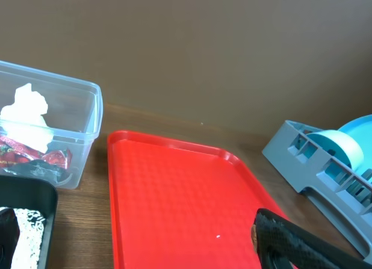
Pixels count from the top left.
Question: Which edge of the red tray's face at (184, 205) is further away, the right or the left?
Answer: The right edge

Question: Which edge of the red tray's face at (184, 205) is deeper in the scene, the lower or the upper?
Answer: The upper edge

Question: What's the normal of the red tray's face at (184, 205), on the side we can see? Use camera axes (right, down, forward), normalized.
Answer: x=0.37, y=-0.83, z=-0.41

